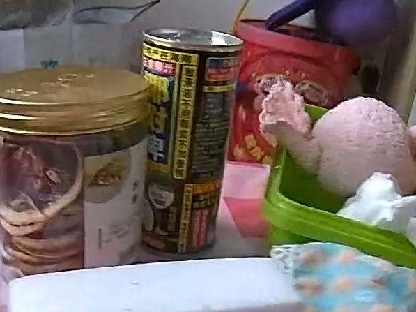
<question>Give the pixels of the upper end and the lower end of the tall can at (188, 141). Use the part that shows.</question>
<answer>(196, 29) and (179, 254)</answer>
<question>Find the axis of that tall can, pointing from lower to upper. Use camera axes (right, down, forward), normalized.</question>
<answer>[0.10, -0.92, -0.37]</answer>
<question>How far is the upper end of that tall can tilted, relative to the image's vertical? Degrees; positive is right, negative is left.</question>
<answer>4</answer>
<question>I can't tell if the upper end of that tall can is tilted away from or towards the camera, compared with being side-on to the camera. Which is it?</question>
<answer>Towards the camera</answer>
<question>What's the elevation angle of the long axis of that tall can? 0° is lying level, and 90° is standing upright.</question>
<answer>88°</answer>
